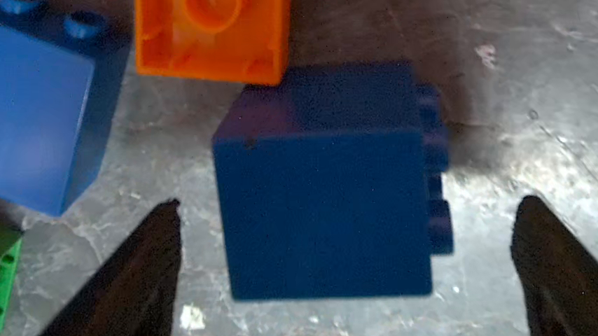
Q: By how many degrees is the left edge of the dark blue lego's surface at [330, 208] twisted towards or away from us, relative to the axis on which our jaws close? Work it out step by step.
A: Normal (right, down, forward): (-0.15, 0.50, -0.85)
Line between the fingertips: (1.00, 0.01, -0.09)
Result: 4 degrees away
